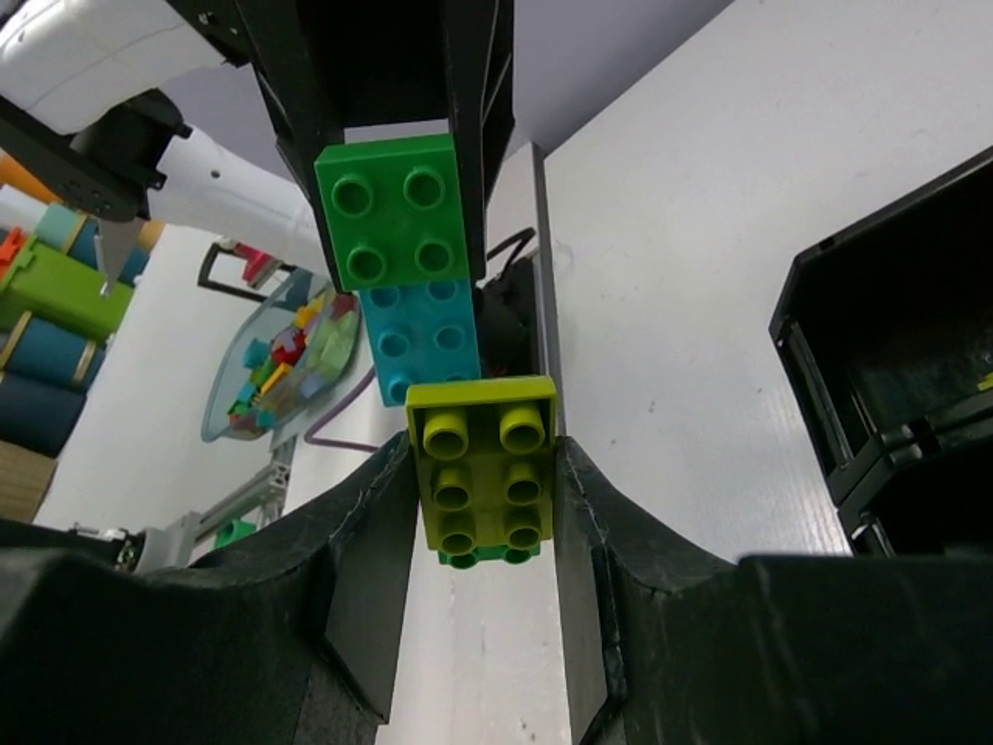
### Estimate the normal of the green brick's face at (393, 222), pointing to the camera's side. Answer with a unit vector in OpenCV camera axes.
x=0.08, y=0.45, z=-0.89

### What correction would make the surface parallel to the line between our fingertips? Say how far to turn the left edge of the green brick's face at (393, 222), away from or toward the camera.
Turn it away from the camera by 7 deg

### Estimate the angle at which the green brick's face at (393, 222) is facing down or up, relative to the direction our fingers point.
Up by 24 deg

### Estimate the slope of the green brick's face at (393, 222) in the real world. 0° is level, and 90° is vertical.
75 deg

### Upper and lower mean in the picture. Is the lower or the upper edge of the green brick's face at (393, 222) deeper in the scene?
Lower

